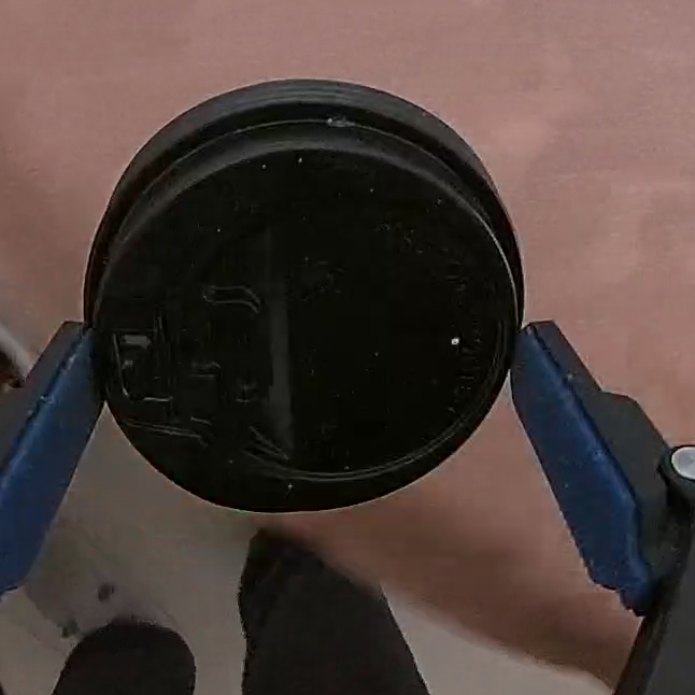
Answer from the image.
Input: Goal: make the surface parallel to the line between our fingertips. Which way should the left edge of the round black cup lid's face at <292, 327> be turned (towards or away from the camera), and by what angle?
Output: turn it 1 degree away from the camera
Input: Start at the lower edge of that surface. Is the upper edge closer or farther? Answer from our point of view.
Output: closer
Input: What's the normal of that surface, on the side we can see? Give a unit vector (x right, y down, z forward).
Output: x=0.09, y=0.43, z=-0.90
